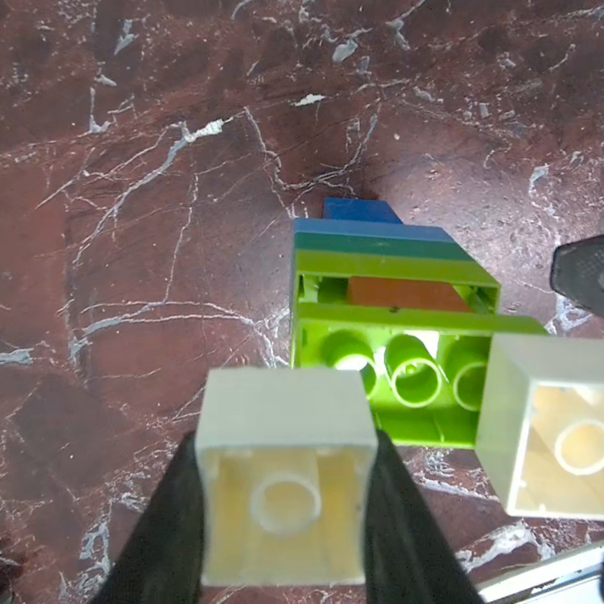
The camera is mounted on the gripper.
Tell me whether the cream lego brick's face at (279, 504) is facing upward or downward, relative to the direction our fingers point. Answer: Upward.
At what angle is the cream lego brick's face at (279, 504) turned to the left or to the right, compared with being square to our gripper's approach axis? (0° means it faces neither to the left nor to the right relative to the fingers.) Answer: To the right by 1 degree.
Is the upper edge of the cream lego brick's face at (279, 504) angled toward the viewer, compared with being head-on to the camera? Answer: Yes.
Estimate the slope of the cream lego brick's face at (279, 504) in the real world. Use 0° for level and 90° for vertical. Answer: 4 degrees.
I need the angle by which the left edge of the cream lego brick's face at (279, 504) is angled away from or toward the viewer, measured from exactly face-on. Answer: Toward the viewer by 1 degree.
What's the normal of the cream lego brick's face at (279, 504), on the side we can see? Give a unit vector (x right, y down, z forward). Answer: [0.05, 0.38, -0.93]
